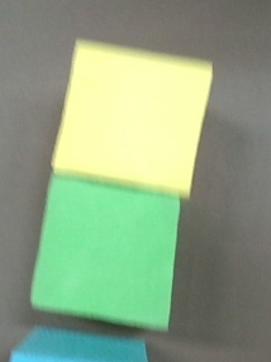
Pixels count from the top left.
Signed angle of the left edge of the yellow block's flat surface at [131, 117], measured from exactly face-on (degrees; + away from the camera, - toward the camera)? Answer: 0
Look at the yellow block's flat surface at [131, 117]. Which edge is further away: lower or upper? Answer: upper
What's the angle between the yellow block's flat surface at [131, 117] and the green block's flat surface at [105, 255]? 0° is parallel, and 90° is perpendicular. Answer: 3 deg
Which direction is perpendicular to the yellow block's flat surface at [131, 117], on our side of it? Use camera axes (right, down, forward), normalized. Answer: (0.01, -0.15, -0.99)
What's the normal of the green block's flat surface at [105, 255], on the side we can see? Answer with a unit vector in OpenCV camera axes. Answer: (0.04, -0.19, -0.98)
